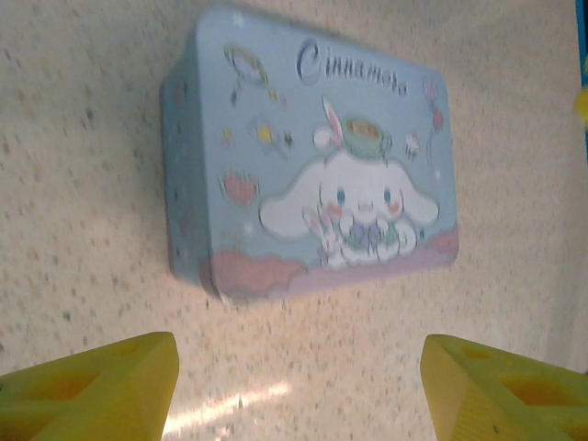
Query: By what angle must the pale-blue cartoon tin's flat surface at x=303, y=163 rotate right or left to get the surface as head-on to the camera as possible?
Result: turn it 36 deg left
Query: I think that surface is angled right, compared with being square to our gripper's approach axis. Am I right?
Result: yes
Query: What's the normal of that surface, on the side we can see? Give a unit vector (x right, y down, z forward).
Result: (0.55, -0.05, -0.83)
